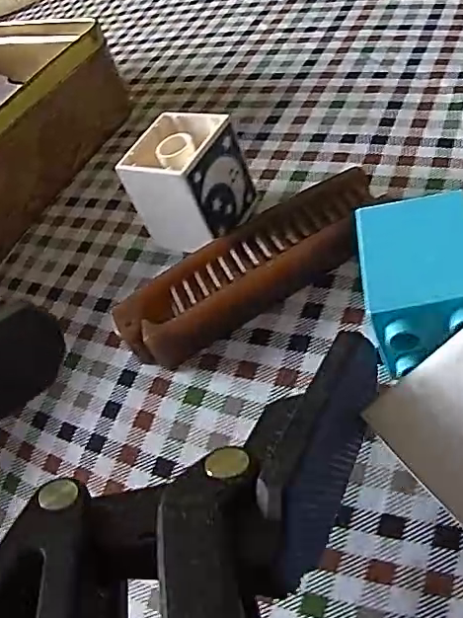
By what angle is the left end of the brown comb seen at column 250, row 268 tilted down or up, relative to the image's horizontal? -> down by 34 deg
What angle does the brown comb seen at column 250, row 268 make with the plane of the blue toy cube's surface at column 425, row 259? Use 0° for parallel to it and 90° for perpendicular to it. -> 1 deg
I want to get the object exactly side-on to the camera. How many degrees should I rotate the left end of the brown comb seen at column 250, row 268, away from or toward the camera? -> turn it away from the camera by 5 deg
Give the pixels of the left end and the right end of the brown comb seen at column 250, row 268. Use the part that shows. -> column 129, row 351 and column 374, row 188
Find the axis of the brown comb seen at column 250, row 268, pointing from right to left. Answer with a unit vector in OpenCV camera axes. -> x=-0.83, y=0.56, z=-0.03
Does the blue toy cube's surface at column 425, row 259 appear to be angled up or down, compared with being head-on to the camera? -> up
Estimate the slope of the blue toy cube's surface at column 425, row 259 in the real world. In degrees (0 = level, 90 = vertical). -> 0 deg
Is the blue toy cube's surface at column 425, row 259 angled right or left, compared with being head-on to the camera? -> left
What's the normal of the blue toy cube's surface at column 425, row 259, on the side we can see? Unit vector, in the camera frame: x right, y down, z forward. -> x=-0.36, y=-0.60, z=-0.71
